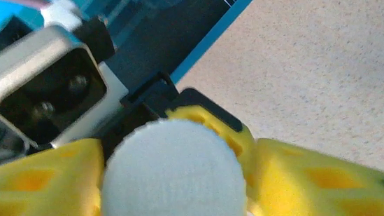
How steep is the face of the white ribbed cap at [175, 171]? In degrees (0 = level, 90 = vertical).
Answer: 40 degrees.
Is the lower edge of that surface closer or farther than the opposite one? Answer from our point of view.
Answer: Closer.
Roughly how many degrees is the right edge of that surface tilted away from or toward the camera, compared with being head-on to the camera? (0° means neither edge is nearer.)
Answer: Toward by 7 degrees.
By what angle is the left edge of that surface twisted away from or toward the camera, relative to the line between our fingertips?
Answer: Away by 7 degrees.
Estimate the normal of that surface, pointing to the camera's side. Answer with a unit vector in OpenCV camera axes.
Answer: x=-0.07, y=-0.41, z=-0.91
